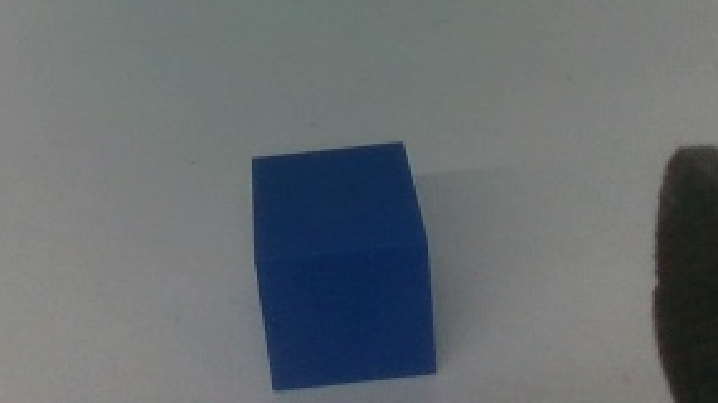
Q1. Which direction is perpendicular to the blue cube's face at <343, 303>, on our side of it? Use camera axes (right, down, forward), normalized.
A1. x=0.08, y=0.68, z=-0.72

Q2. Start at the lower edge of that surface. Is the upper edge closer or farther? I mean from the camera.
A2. closer

